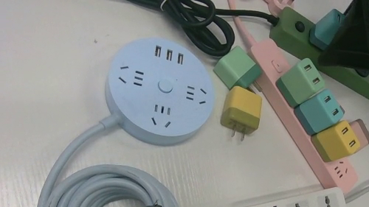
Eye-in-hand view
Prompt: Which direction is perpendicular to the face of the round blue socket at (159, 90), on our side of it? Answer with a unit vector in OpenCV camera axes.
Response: x=0.31, y=-0.40, z=-0.87

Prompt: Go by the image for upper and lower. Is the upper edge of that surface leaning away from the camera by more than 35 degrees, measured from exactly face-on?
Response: No

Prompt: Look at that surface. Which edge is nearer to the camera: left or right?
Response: Left

